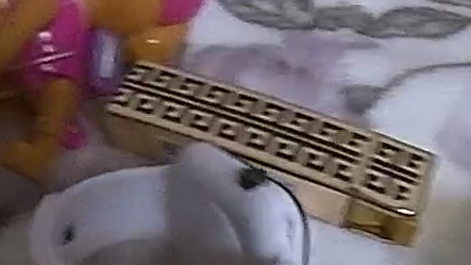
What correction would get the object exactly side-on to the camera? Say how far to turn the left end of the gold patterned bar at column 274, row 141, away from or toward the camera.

Turn it 13° toward the camera.

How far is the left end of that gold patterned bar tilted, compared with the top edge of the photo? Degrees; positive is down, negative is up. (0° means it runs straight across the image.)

-22

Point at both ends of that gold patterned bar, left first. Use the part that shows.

column 112, row 80 and column 431, row 211

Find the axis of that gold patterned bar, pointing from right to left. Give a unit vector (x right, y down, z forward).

(-0.89, -0.36, 0.27)

